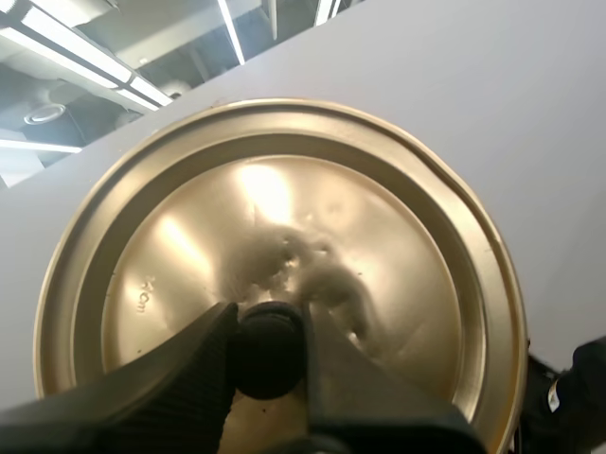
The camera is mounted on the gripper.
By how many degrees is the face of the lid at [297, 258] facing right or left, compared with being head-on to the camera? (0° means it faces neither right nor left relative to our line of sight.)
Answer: left by 5 deg
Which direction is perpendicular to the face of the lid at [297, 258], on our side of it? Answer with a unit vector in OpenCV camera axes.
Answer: (-0.07, -0.07, -1.00)
